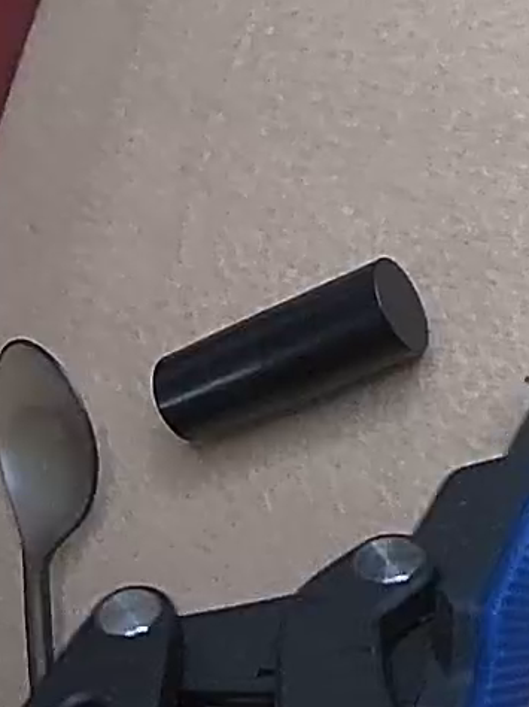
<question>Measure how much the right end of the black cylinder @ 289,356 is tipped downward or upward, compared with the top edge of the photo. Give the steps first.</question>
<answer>Ends: right 421,301; left 158,410
Result: Up by 23°</answer>
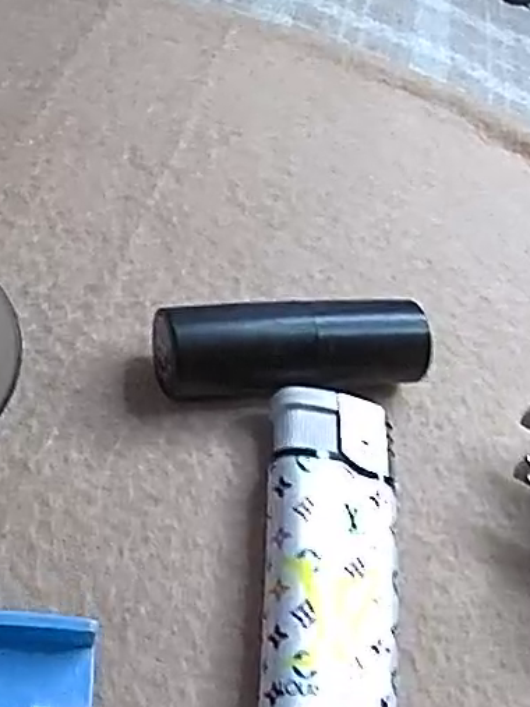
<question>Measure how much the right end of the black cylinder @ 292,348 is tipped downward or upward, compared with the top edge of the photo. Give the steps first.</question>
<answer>Ends: right 431,342; left 153,358
Result: Up by 3°</answer>
